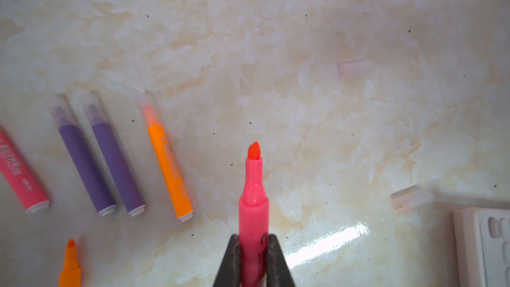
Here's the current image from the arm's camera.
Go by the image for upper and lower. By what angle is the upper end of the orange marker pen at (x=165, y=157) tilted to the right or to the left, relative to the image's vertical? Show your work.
Ends: upper (x=142, y=92); lower (x=187, y=219)
Result: Left by 20°

